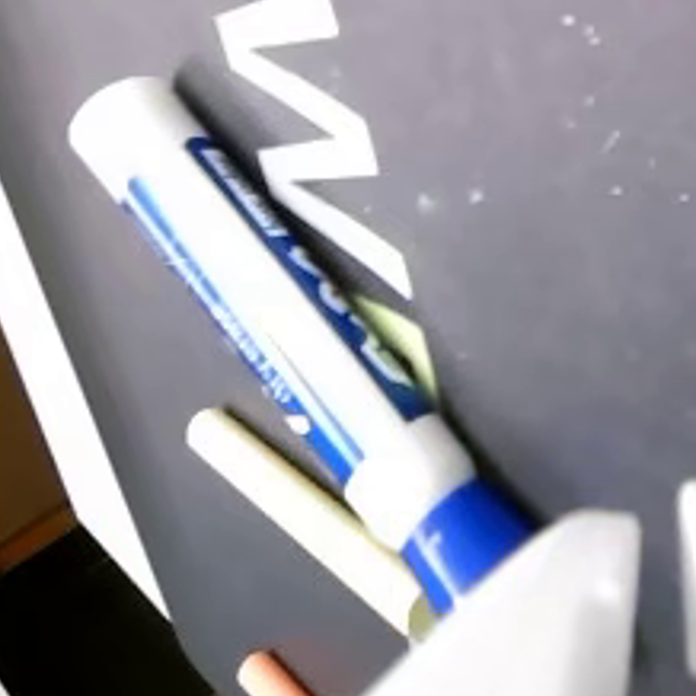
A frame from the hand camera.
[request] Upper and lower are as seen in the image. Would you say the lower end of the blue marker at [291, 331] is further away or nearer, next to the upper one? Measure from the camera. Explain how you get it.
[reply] Ends: lower [486, 576]; upper [99, 91]
Axis, upper to lower (right, down, forward): [0.61, 0.72, -0.33]
Result: nearer
